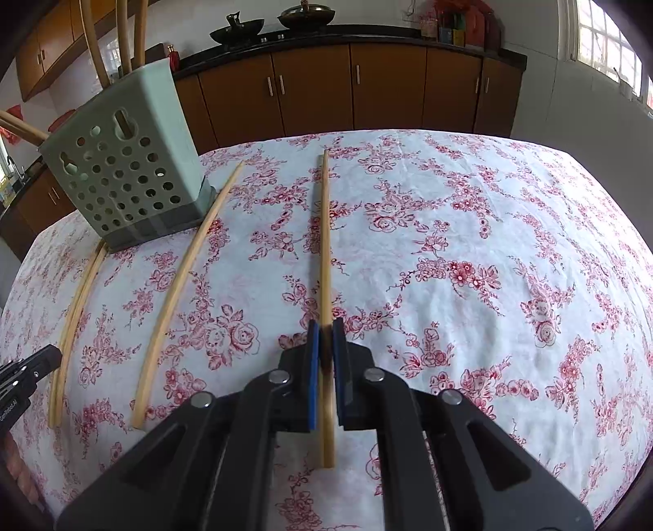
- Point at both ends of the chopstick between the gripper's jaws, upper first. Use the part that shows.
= (324, 149) and (327, 467)
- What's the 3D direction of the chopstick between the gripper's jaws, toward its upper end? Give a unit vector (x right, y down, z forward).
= (-0.01, -0.78, 0.62)
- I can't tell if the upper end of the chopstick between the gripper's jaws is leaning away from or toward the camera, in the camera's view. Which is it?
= Away from the camera
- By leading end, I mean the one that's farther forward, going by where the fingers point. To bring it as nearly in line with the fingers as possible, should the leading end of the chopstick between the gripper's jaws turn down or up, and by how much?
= Turn it down by 37°
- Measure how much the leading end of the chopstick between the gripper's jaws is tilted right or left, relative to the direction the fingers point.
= 0°
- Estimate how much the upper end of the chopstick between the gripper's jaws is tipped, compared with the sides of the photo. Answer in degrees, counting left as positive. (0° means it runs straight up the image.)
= 0
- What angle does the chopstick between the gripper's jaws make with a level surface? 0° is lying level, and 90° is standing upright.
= 1°
